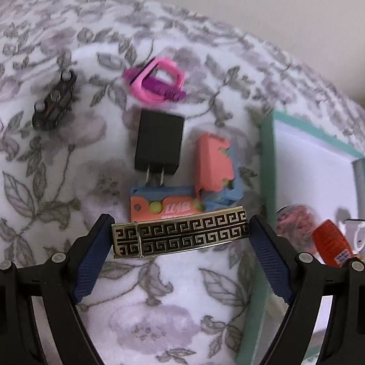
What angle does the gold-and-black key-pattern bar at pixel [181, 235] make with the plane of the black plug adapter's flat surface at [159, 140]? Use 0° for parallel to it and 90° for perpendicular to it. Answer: 4°
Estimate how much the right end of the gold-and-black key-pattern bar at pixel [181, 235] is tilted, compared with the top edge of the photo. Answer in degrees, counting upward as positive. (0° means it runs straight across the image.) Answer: 9
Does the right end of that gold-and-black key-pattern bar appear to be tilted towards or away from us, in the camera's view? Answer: away from us
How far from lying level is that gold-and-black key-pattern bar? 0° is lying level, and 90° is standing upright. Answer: 4°
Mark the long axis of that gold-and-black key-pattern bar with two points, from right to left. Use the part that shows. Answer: [249, 221] and [112, 243]
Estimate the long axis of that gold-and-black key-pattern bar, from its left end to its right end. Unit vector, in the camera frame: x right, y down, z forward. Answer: x=0.97, y=-0.12, z=0.19
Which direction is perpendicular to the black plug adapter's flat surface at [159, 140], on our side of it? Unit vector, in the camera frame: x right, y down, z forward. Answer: x=0.22, y=-0.24, z=-0.94
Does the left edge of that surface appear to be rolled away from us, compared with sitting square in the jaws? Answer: no
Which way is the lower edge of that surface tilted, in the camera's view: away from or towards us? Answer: towards us
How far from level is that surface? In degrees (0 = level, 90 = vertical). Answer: 2°
